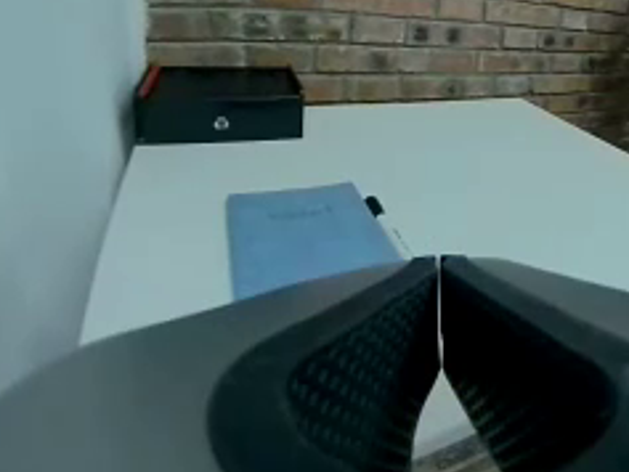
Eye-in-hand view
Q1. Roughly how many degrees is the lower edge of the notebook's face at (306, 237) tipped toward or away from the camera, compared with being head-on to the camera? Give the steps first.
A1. Normal (right, down, forward): [-0.01, -0.76, -0.65]
Result: Toward by 50°

